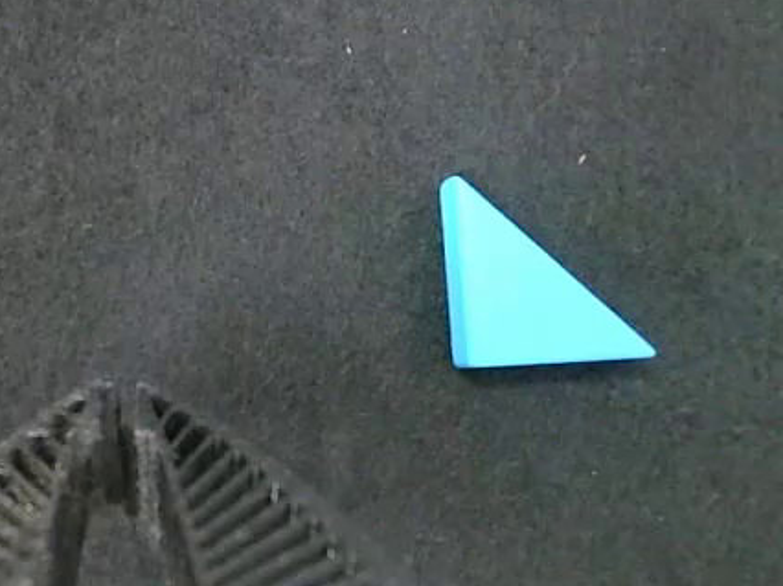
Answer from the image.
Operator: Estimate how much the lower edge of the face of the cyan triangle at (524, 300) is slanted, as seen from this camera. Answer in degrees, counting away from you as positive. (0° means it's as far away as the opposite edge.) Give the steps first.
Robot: Normal (right, down, forward): x=0.29, y=-0.09, z=-0.95
Result: -5
